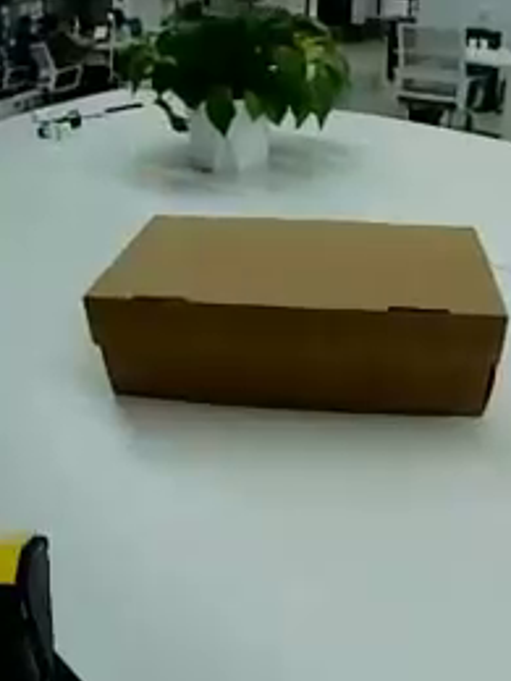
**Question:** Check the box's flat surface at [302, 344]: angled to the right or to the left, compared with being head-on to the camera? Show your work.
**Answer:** Normal (right, down, forward): x=-0.19, y=0.60, z=-0.78
Result: left

